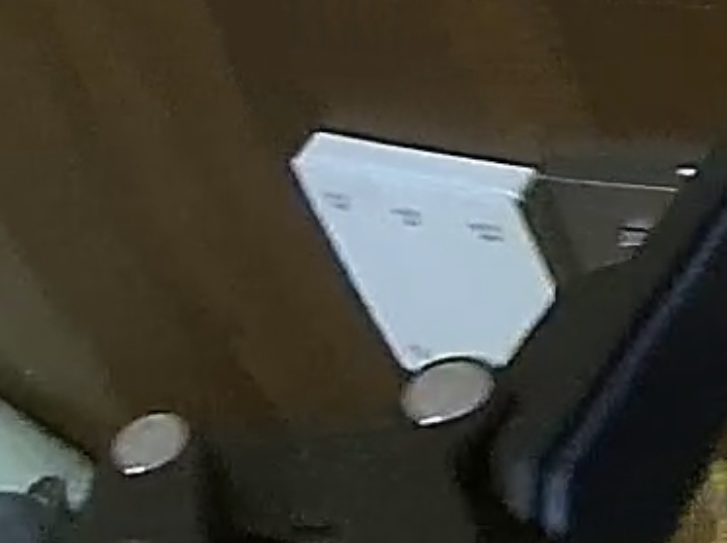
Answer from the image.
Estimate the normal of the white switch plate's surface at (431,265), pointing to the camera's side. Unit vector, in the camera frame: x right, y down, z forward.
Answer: [-0.57, 0.67, -0.48]
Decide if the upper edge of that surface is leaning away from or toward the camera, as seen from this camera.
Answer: Toward the camera.
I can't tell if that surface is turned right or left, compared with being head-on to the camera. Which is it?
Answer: Left.
